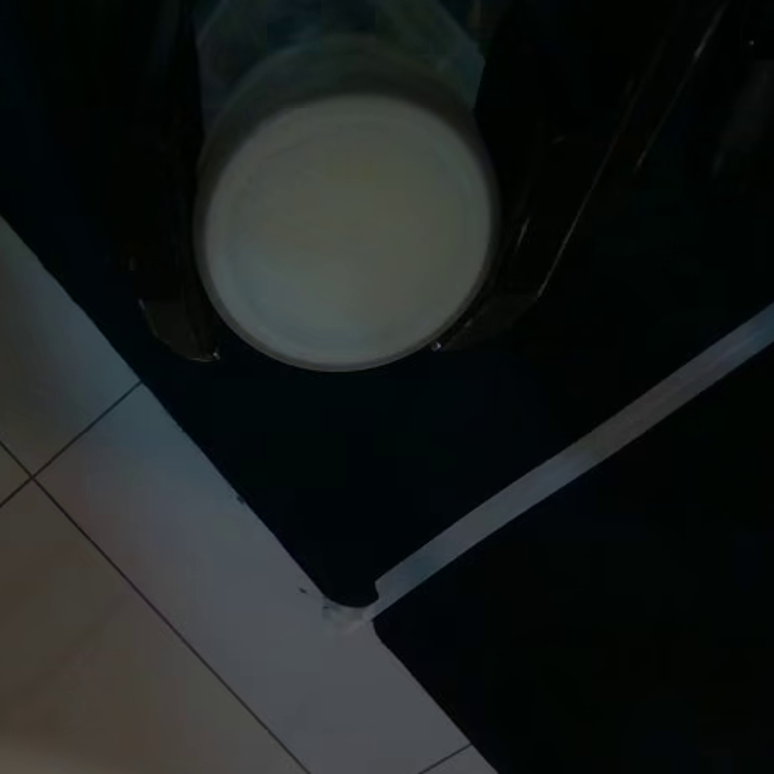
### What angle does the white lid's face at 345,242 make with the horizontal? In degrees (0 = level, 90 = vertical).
25 deg

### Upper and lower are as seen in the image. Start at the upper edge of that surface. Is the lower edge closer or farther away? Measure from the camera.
farther away

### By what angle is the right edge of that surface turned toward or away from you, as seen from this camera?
away by 5 deg

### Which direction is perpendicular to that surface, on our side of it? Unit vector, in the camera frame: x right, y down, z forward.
[0.12, 0.59, -0.80]

